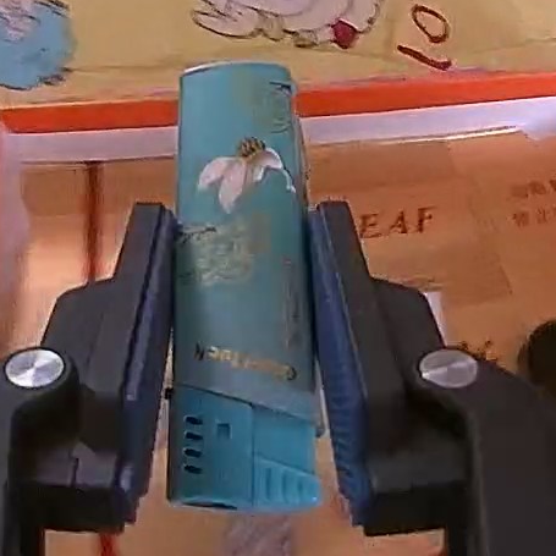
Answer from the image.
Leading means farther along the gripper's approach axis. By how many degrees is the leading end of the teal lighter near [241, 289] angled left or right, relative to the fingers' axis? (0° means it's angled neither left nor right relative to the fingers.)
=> 1° left
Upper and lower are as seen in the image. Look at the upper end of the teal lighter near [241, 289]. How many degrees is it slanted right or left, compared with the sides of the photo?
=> 1° left
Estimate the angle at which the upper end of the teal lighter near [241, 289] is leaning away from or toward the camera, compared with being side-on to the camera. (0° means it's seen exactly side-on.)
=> 22° away from the camera
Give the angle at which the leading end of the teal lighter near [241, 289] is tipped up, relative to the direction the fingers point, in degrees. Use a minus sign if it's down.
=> 35
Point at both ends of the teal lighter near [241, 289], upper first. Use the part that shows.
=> [237, 61] and [244, 514]
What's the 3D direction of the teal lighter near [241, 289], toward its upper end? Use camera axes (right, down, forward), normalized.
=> x=-0.04, y=-0.93, z=0.36
